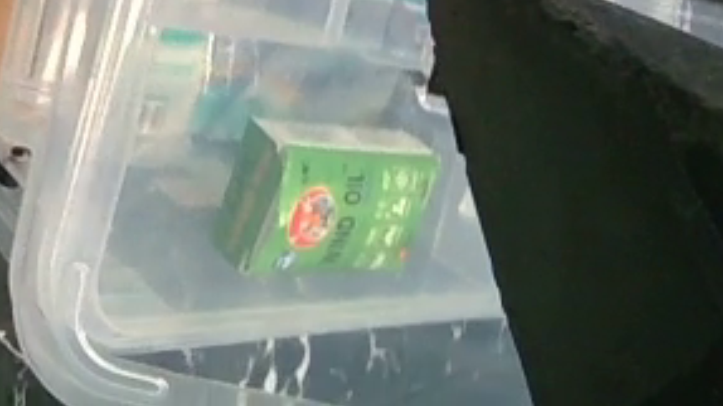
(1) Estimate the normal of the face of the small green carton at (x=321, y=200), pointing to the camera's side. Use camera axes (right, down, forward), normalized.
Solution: [0.69, 0.40, -0.60]
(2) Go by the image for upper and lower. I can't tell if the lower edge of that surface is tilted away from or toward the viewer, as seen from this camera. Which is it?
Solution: away
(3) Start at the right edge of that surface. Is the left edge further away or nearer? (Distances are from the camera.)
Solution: nearer
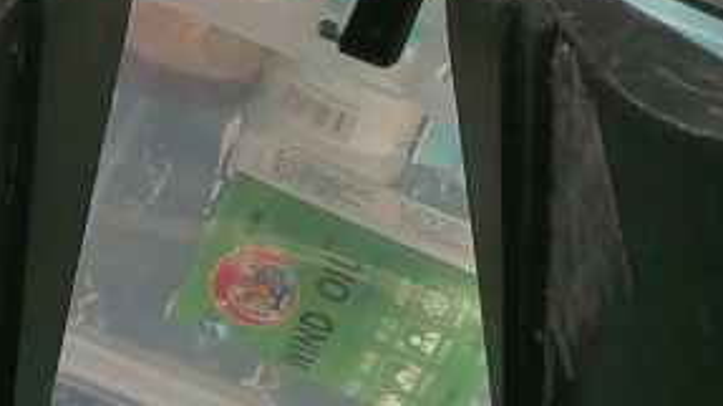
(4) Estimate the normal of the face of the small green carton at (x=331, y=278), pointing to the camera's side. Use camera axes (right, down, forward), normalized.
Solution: [-0.04, 0.54, -0.84]
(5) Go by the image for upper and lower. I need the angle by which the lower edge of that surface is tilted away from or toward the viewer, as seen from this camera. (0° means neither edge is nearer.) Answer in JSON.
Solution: {"direction": "away", "degrees": 36}
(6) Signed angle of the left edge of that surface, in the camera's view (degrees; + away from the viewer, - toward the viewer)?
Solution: 5
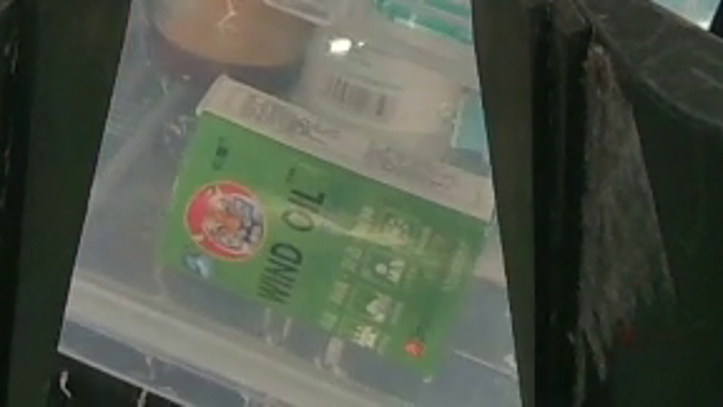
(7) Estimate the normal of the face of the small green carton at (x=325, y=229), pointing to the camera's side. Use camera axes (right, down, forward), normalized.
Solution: [-0.16, 0.48, -0.86]
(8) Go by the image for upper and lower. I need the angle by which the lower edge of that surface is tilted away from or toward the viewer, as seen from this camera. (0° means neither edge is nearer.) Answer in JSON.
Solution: {"direction": "away", "degrees": 31}
